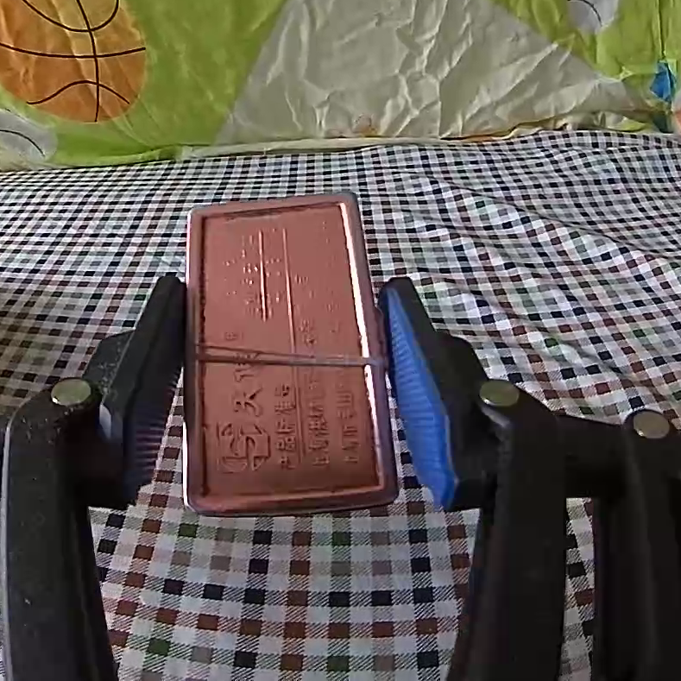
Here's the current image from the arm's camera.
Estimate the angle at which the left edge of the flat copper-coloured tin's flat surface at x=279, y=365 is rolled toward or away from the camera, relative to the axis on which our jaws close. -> 4 deg away from the camera
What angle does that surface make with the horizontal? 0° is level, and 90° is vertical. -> 29 deg
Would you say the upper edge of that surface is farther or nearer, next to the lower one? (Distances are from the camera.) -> farther
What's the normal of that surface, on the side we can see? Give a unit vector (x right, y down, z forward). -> [0.02, -0.33, -0.94]
